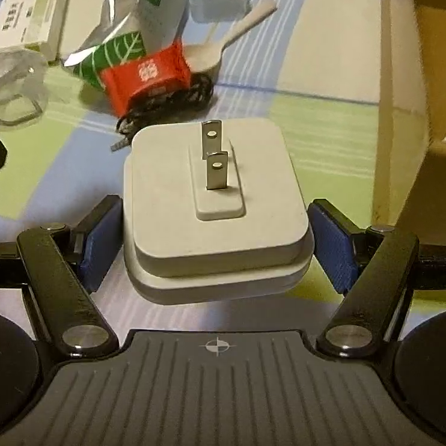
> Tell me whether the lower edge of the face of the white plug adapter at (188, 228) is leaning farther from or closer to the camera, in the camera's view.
Closer.
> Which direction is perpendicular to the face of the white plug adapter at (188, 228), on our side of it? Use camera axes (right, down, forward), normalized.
(0.03, -0.52, -0.86)
